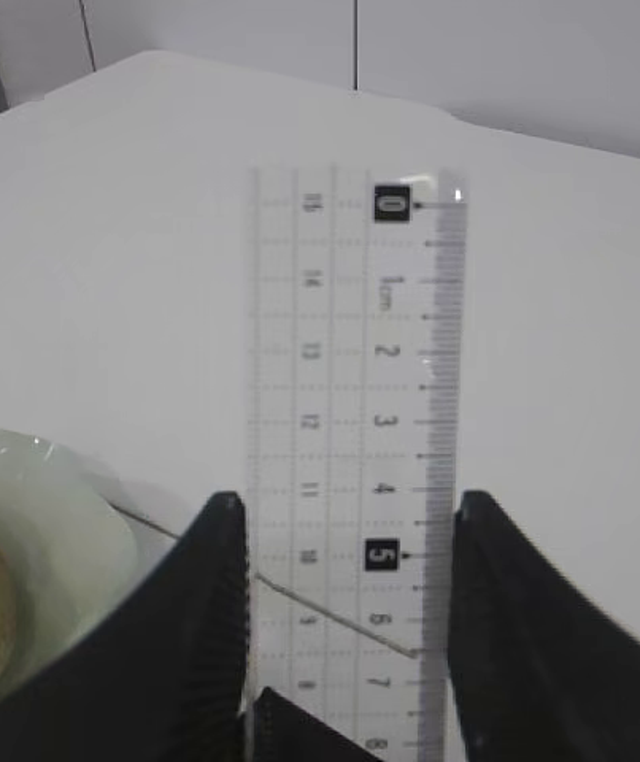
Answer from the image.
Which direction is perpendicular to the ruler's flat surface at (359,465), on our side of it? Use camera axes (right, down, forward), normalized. x=-0.09, y=0.22, z=-0.97
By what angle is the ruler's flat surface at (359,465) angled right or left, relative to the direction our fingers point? left by 4°
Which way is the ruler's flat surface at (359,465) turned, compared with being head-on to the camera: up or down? down
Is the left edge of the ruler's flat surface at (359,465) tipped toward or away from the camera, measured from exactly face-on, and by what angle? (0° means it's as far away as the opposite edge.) away by 2°
